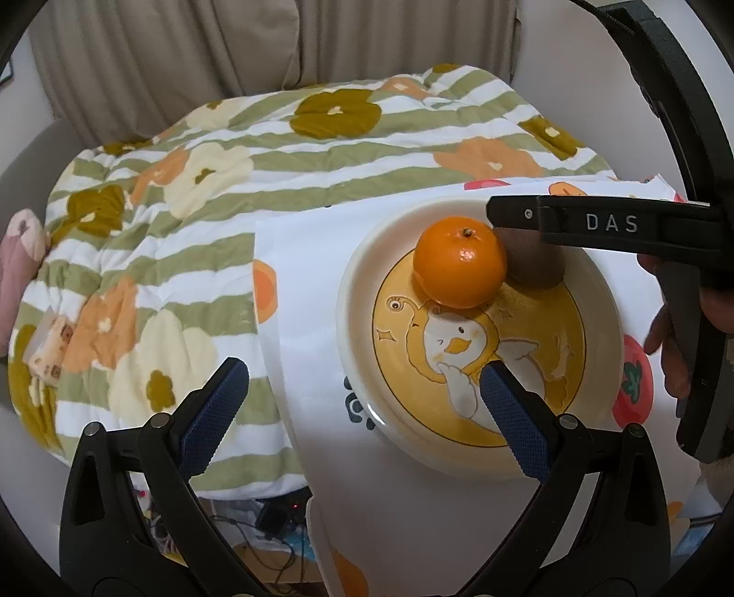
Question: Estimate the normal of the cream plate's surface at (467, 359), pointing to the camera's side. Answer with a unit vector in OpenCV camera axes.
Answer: x=-0.02, y=-0.51, z=-0.86

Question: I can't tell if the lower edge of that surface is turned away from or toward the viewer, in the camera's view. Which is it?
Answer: toward

